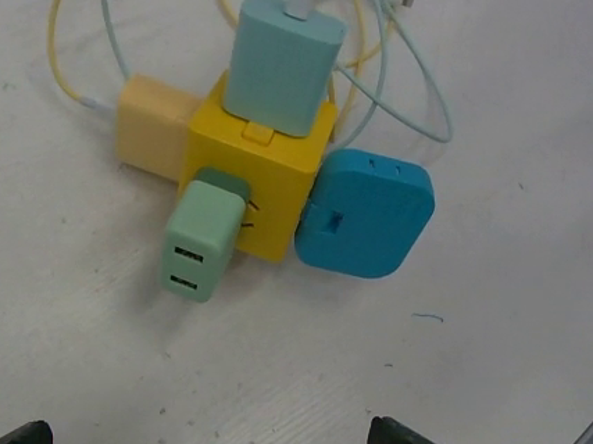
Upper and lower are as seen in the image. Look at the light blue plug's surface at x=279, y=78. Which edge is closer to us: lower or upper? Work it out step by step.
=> Normal (right, down, forward): [-0.12, 0.56, -0.82]
Result: the upper edge
